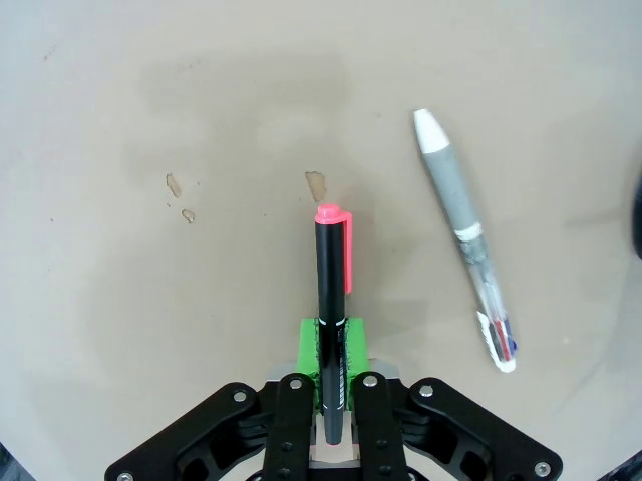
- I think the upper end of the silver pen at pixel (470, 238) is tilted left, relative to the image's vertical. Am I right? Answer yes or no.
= Yes.
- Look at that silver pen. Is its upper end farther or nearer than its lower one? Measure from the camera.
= Nearer.
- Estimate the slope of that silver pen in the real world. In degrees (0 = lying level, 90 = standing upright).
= 2 deg.
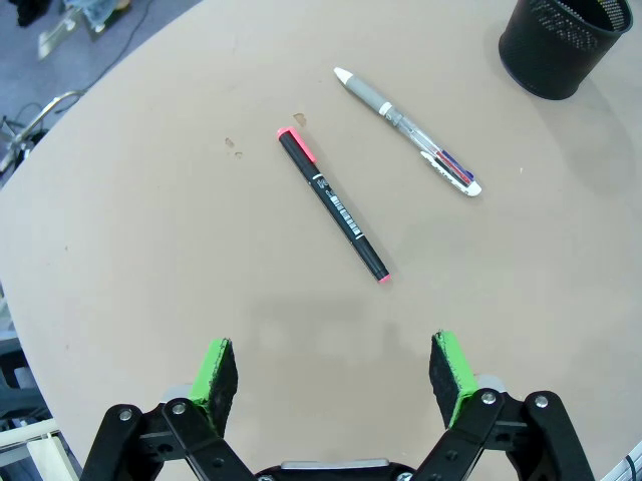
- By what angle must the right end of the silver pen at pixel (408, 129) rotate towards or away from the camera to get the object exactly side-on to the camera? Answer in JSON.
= {"turn": "away", "degrees": 13}
